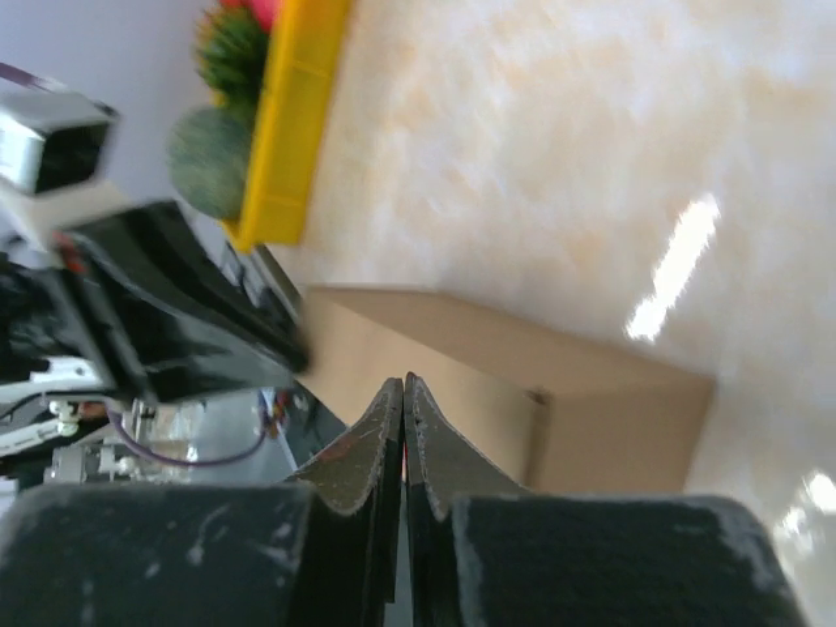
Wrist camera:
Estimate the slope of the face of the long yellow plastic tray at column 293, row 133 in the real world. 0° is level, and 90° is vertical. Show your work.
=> Normal (right, down, forward): x=0.65, y=0.44, z=-0.62
Up: x=-0.82, y=-0.06, z=-0.57
Result: 78 degrees.
